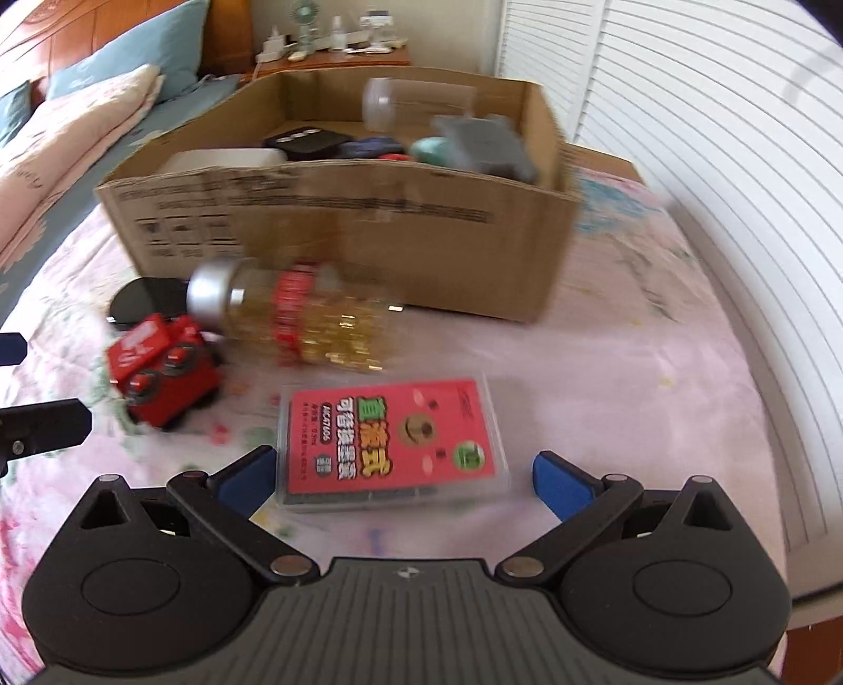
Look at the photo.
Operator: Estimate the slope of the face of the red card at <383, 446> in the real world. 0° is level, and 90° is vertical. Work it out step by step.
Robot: Normal (right, down, forward): x=0.05, y=-0.57, z=-0.82
Up: x=0.04, y=-0.61, z=-0.79
Result: 3 degrees.
